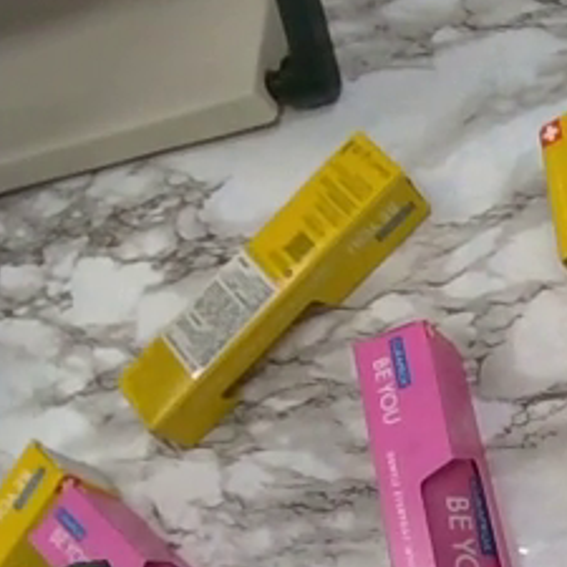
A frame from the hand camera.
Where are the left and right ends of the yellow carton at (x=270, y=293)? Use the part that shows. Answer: (x=140, y=418) and (x=401, y=170)
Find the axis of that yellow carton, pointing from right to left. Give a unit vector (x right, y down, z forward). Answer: (-0.72, 0.69, 0.07)
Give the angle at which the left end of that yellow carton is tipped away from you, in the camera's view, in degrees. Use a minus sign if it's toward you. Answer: 5
